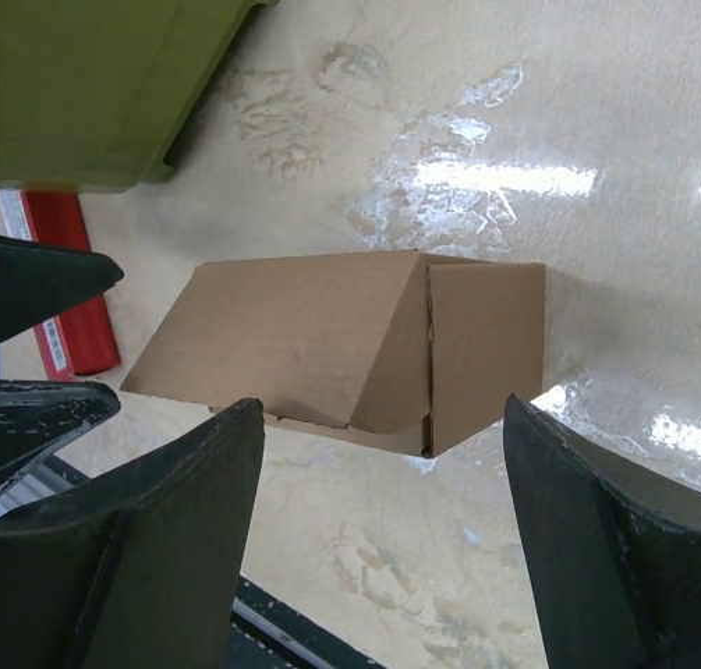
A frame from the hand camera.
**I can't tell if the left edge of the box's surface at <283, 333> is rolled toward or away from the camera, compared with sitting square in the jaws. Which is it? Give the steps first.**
Normal (right, down, forward): [-0.50, -0.55, -0.66]
Line between the fingertips: [1.00, 0.00, -0.07]
Result: away from the camera

